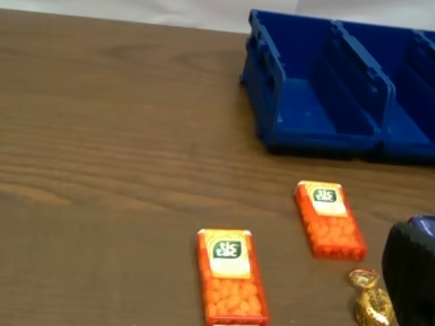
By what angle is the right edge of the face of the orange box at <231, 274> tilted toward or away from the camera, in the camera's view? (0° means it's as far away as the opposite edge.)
Away by 12 degrees
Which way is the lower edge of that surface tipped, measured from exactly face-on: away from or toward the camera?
Toward
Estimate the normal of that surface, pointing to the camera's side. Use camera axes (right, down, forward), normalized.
(0.16, -0.69, -0.70)
